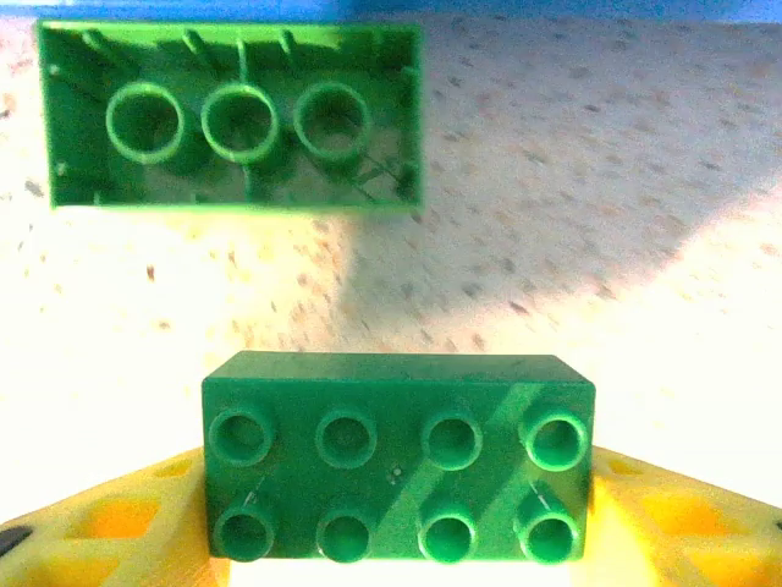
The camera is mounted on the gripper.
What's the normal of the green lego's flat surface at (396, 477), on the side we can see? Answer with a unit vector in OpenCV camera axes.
(-0.01, 0.10, -1.00)
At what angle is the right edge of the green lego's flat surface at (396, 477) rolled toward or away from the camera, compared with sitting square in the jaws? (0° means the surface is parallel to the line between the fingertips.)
0 degrees
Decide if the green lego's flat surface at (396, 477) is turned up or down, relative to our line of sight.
down
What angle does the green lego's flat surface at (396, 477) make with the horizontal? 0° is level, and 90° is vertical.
5 degrees
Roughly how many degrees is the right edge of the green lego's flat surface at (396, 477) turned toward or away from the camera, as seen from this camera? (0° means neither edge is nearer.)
0 degrees
